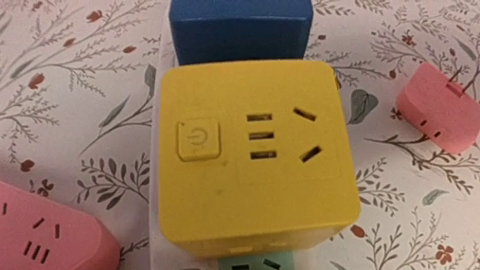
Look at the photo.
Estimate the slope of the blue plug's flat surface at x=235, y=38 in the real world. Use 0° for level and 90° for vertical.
89 degrees

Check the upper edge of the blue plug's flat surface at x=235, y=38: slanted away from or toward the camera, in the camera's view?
Toward

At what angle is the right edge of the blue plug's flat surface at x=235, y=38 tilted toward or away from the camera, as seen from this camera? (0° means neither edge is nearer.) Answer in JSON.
{"direction": "none", "degrees": 0}

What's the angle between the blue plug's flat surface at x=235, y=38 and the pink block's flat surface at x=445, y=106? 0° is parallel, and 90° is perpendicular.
88 degrees

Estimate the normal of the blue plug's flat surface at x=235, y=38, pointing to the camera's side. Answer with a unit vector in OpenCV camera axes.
x=0.03, y=0.87, z=-0.50

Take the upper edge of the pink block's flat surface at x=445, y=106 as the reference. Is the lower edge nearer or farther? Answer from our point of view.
Nearer

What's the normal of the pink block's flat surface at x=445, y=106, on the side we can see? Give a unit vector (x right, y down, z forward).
x=-0.01, y=-0.47, z=-0.88

